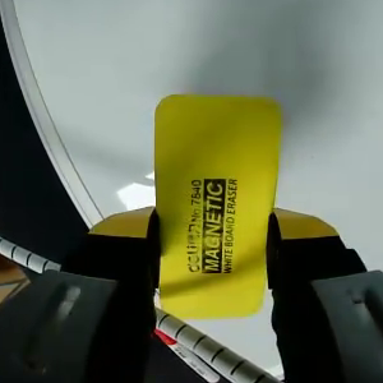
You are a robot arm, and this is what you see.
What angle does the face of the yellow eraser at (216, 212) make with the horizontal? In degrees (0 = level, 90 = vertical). 4°
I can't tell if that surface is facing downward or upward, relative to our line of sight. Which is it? Down
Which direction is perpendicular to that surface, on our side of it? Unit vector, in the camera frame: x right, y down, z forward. x=-0.03, y=0.29, z=-0.96
